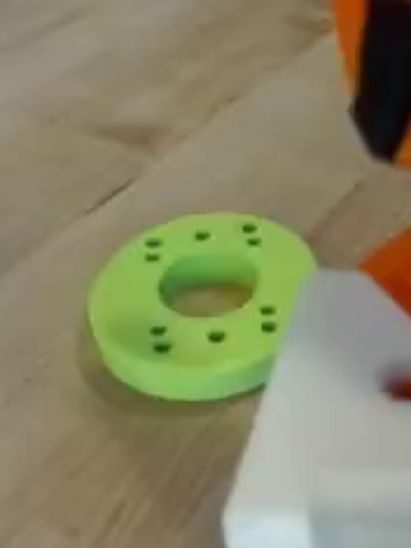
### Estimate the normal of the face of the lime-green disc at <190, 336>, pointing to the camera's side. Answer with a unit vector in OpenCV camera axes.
(-0.11, -0.70, -0.70)

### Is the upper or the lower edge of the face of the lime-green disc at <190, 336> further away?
The upper edge.

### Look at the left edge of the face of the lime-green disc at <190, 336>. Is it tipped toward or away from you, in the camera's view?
Away from me.

